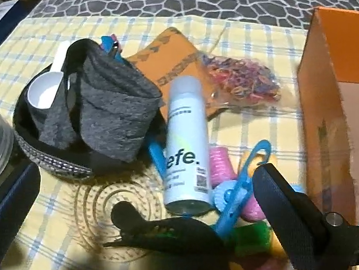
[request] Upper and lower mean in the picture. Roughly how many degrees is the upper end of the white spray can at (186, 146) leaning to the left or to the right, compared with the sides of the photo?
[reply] 1 deg left.
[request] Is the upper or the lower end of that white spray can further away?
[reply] Upper.
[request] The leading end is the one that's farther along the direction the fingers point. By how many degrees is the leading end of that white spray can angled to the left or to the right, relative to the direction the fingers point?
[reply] 5 deg right.
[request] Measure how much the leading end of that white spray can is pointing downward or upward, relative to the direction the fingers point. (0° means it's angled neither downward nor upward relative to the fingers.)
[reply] 30 deg up.
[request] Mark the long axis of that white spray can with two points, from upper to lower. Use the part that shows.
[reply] (184, 76) and (187, 215)
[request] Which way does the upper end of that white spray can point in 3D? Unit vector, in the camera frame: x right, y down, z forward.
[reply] x=-0.01, y=-0.82, z=0.58
